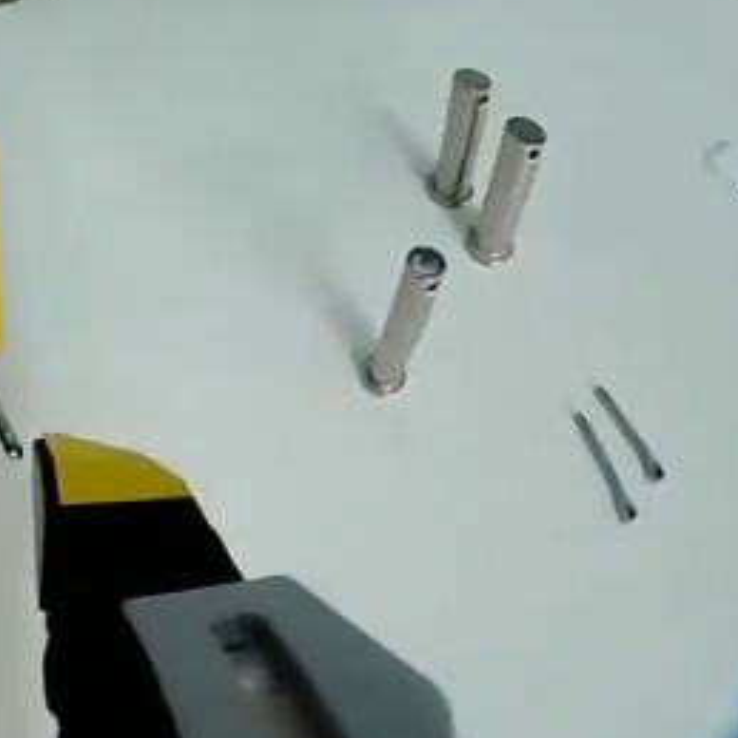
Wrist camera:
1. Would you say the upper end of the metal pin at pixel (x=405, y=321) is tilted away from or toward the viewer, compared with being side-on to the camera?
toward
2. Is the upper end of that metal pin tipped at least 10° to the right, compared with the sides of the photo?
yes
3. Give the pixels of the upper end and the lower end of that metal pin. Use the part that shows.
(x=431, y=249) and (x=375, y=391)
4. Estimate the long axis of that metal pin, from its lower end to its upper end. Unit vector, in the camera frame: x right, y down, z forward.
(0.22, -0.54, -0.81)
